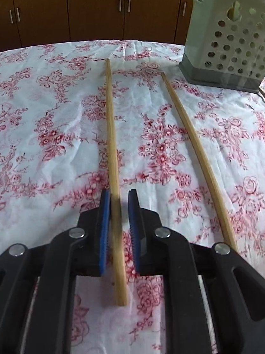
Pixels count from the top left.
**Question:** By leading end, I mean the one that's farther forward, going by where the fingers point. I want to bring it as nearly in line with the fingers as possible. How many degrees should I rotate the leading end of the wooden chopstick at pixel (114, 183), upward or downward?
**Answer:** turn it 35 deg down

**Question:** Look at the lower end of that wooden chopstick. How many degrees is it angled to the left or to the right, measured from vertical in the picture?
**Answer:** 3 deg right

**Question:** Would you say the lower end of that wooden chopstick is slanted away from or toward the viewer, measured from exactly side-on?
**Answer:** toward

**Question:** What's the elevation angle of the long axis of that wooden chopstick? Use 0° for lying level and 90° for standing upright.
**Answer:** 2 deg

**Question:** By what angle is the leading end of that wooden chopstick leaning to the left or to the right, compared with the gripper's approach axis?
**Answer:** 4 deg left

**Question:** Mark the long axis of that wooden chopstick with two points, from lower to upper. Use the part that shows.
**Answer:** (122, 306) and (107, 58)

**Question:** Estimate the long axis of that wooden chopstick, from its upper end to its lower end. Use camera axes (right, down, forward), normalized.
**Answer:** x=0.10, y=0.85, z=-0.51

